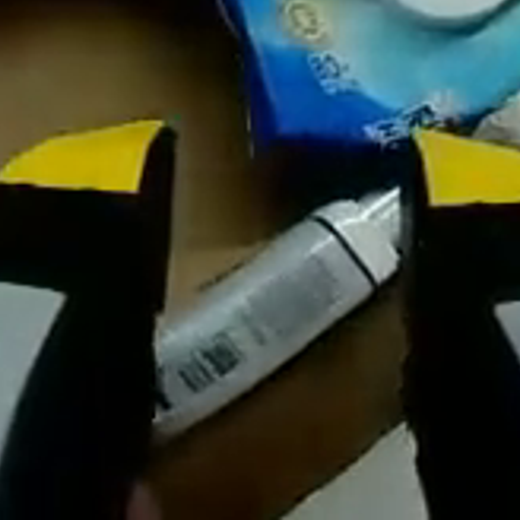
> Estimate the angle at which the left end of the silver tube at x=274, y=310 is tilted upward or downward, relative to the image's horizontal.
downward by 38°
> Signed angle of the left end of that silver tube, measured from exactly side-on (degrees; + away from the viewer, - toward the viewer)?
-16
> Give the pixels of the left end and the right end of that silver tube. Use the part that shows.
x=132, y=410 and x=406, y=196
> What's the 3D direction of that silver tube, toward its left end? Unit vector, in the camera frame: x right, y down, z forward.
x=-0.74, y=0.61, z=-0.29
